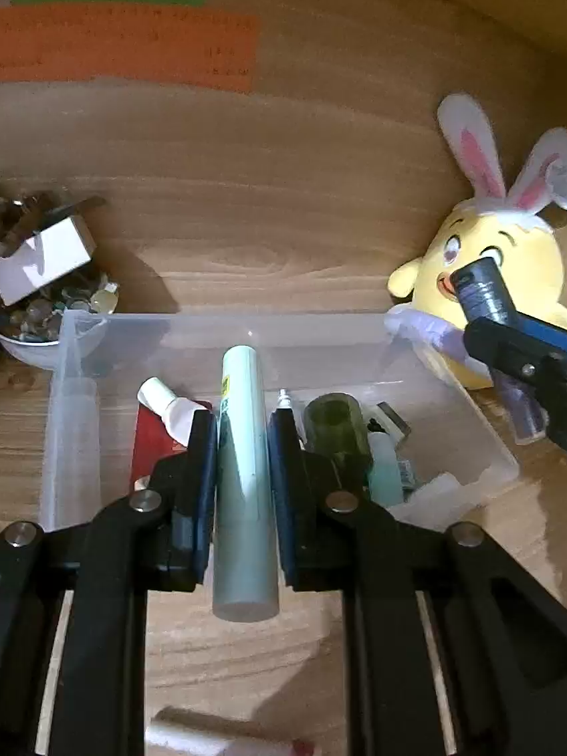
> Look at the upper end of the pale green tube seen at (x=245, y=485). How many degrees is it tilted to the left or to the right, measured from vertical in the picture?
Left by 2°
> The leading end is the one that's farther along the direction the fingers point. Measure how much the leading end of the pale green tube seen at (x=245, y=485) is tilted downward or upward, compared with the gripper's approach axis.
Up by 19°
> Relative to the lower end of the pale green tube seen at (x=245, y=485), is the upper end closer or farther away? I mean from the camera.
Farther away
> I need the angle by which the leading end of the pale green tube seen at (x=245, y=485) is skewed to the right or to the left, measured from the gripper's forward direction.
Left by 1°
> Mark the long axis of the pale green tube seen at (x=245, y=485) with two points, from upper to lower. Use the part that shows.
(x=241, y=345) and (x=249, y=622)
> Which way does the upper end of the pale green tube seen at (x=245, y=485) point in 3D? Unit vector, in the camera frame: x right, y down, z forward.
(-0.10, -0.67, 0.73)
